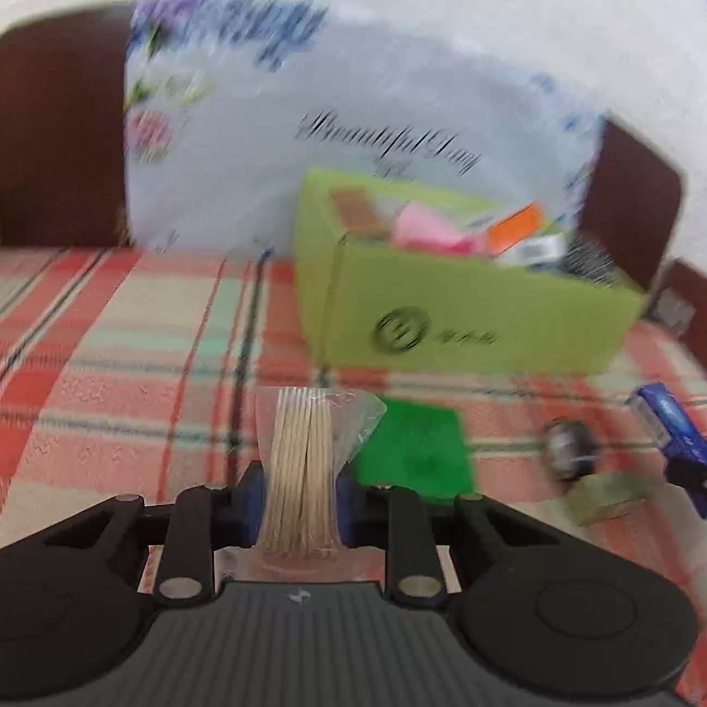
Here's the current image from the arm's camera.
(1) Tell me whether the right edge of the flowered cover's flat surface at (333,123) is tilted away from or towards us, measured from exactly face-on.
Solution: Away
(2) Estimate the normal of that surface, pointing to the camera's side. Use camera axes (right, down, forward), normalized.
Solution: [0.17, 0.60, -0.78]
